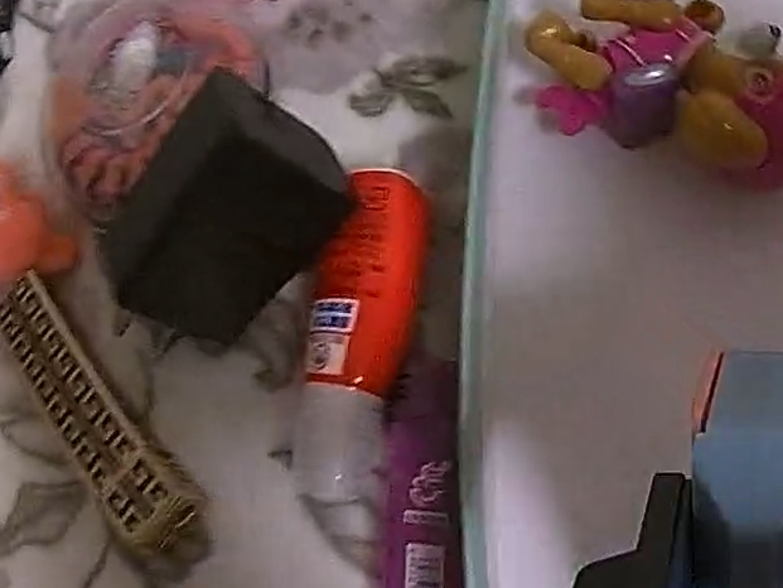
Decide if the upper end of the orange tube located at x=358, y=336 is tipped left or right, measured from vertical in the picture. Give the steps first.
Ends: upper x=402, y=173; lower x=325, y=501
Result: Right
